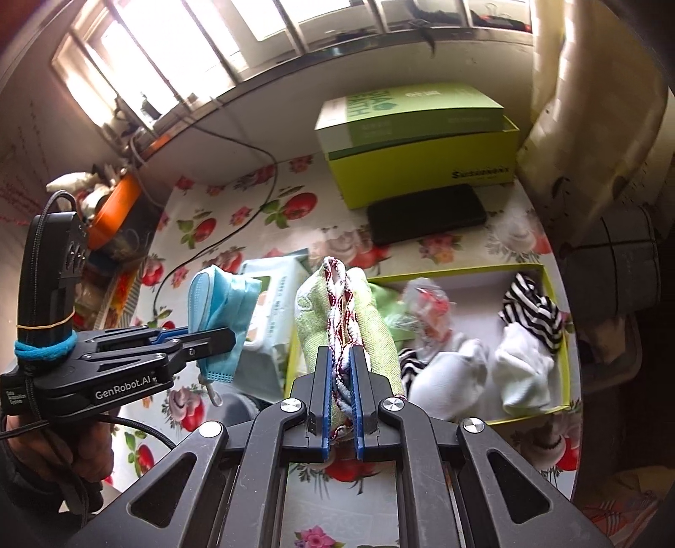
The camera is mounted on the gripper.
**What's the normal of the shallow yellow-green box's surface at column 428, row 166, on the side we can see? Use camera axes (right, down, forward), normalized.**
[0.00, 0.85, -0.53]

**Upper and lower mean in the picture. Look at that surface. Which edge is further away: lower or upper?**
lower

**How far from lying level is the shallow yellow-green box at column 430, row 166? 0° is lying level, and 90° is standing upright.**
0°

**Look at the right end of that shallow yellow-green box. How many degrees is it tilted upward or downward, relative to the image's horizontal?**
up by 9°

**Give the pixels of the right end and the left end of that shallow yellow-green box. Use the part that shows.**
column 524, row 156 and column 335, row 187

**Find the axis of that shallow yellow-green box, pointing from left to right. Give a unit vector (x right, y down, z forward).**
[0.94, -0.18, -0.28]

